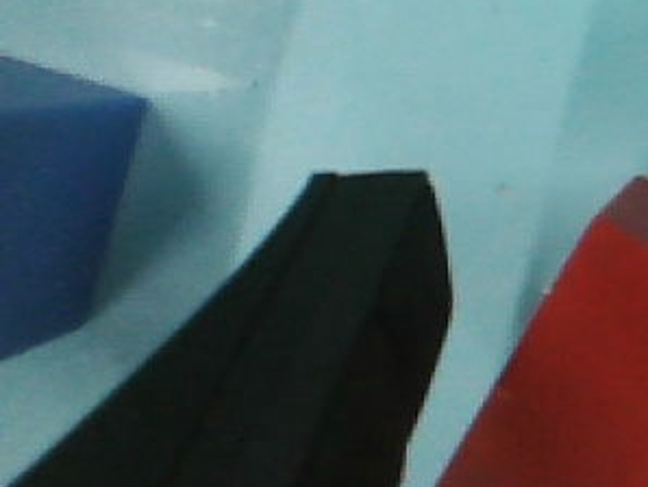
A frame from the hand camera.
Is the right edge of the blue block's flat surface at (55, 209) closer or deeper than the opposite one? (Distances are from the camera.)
Deeper

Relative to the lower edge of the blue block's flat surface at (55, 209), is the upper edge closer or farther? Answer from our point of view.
Closer

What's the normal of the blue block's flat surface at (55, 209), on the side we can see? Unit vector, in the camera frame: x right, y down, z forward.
[0.88, 0.30, -0.36]

